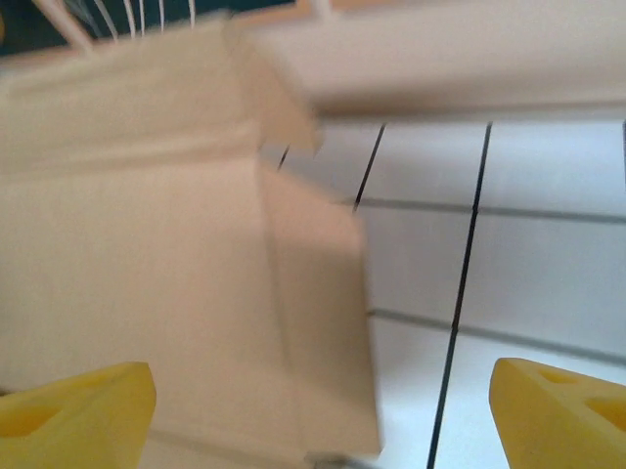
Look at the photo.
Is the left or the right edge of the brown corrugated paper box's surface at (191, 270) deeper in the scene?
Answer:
the left edge
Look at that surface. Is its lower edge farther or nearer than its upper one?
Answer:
farther
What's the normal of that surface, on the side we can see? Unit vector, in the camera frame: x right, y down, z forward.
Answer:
[-0.37, 0.26, -0.89]
